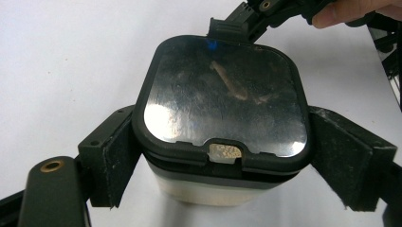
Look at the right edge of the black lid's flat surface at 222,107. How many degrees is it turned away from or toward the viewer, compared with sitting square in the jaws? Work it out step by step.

Normal (right, down, forward): (0.07, -0.51, -0.86)
Line between the fingertips: (1.00, 0.00, 0.00)
Result: Away by 4°

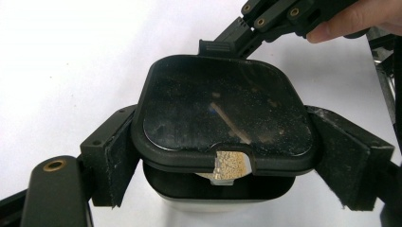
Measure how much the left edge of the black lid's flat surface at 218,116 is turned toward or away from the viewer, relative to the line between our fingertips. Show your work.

Normal (right, down, forward): (0.08, -0.61, -0.79)
Line between the fingertips: (1.00, 0.00, 0.00)
Result: Toward by 4°

